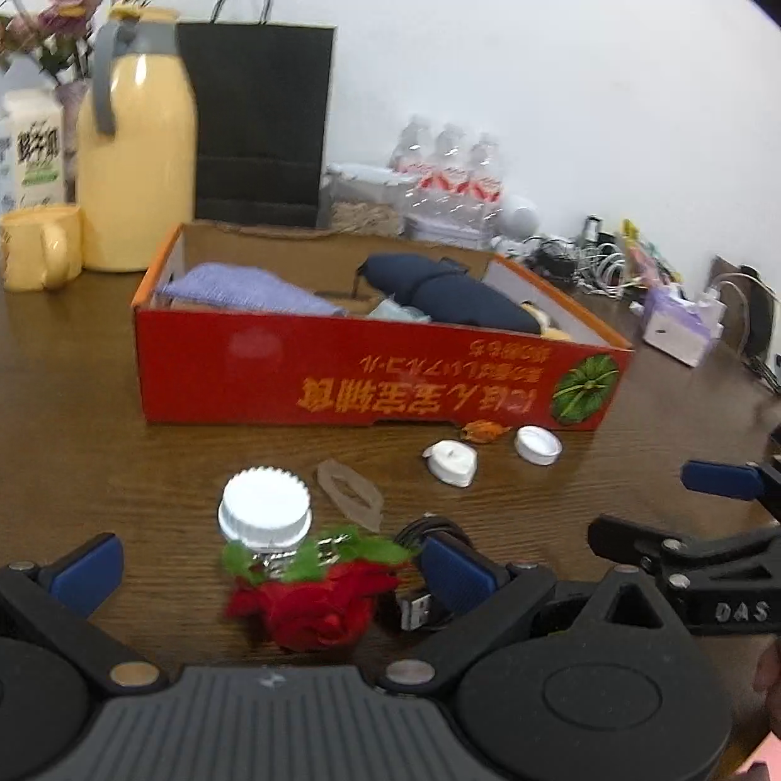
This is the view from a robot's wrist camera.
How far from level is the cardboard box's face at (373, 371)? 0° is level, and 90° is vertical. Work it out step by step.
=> Normal (right, down, forward): x=0.27, y=0.57, z=-0.78
Up: x=0.21, y=-0.85, z=-0.48
Result: 87°
